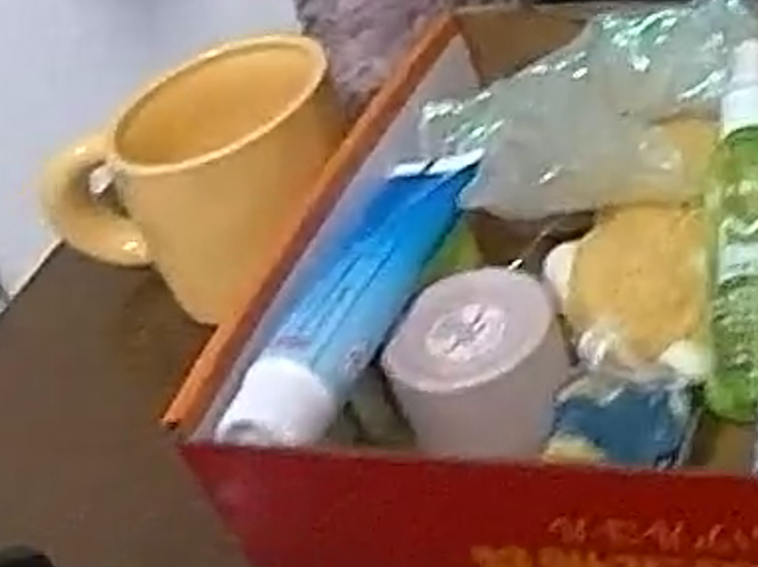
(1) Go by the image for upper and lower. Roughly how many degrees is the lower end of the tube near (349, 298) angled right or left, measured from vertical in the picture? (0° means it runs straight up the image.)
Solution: 34° left
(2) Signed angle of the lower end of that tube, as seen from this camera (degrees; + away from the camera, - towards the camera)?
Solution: -47
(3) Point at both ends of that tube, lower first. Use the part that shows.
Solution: (246, 459) and (458, 140)
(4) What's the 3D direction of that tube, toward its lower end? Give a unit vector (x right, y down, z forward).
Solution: x=-0.38, y=0.57, z=-0.73
